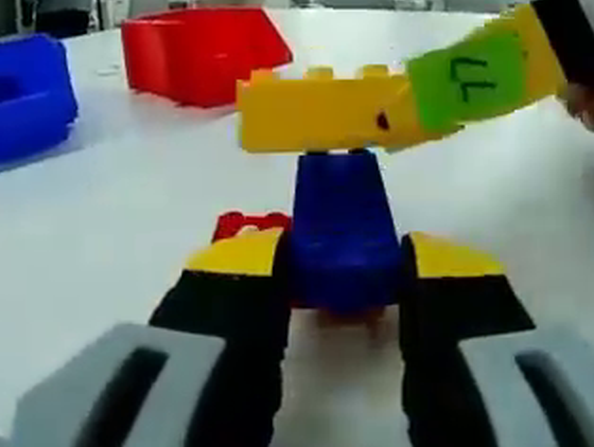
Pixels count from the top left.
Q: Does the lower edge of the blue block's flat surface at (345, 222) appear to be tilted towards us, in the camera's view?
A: yes
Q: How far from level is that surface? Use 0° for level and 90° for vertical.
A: 8 degrees
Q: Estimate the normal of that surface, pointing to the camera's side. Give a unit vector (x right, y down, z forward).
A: x=-0.08, y=-0.72, z=-0.69
